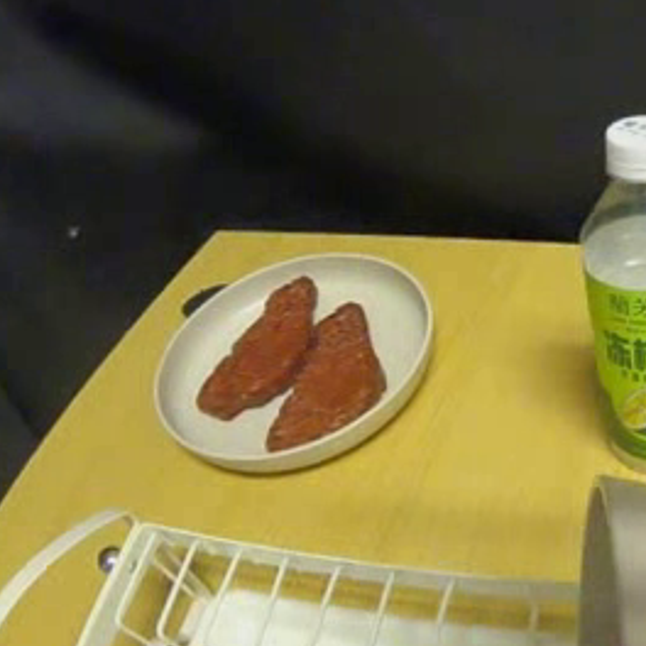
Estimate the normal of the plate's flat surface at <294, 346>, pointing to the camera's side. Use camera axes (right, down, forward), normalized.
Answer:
[-0.36, -0.70, -0.62]
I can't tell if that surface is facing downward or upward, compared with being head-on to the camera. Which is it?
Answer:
Up.
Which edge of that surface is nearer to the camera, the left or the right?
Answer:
Right.
